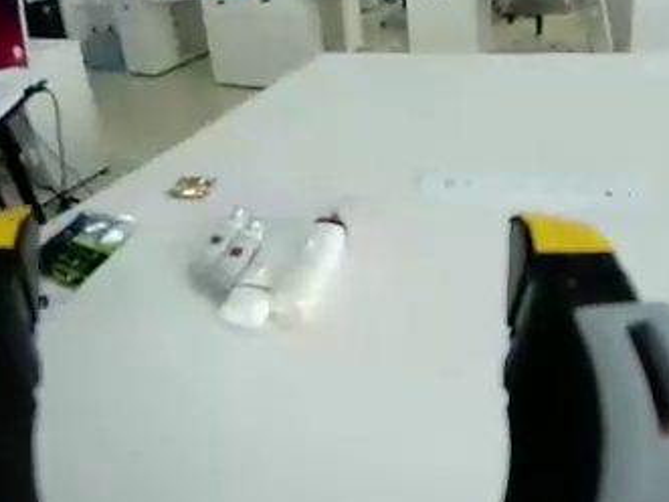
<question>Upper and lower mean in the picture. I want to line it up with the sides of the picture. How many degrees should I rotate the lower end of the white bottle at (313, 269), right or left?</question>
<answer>Turn it 28 degrees right.</answer>
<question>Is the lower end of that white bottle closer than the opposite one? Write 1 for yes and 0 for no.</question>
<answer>1</answer>
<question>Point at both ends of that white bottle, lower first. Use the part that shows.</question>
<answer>(285, 321) and (341, 216)</answer>
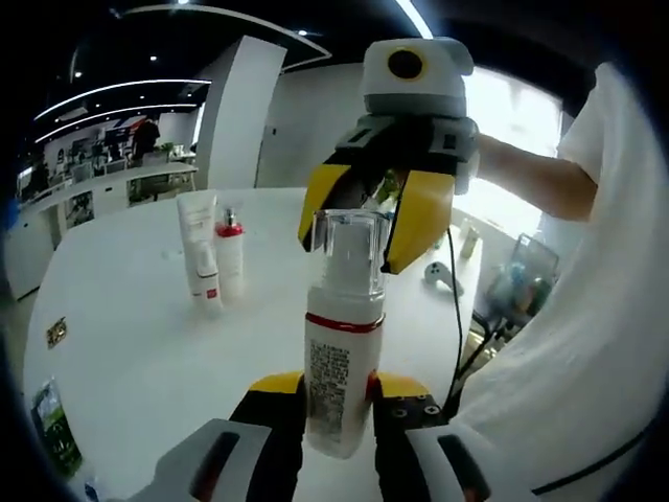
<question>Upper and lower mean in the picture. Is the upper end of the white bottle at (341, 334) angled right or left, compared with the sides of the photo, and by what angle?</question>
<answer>3 degrees right.</answer>
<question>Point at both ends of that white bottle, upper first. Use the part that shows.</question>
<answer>(348, 209) and (334, 457)</answer>
